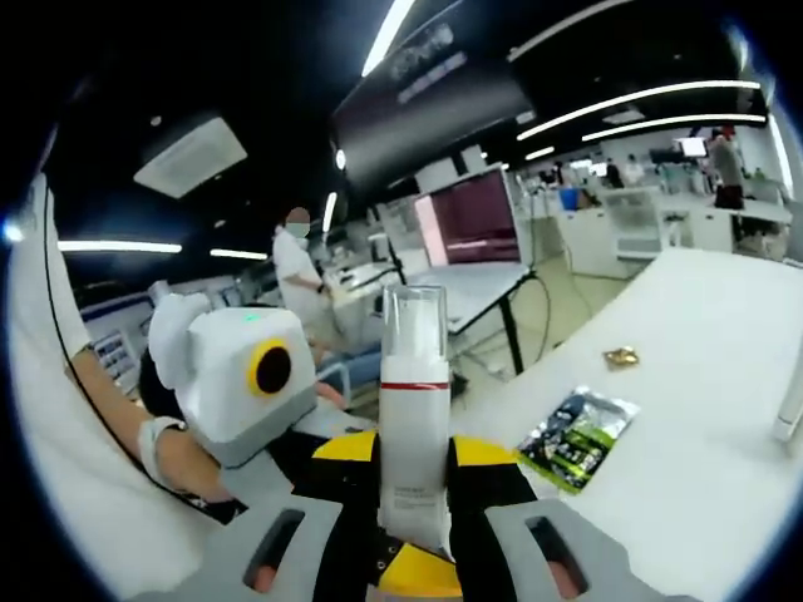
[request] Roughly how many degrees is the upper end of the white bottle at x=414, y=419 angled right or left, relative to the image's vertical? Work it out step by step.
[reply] Ends: upper x=417, y=285; lower x=411, y=550
Result: 1 degree right.
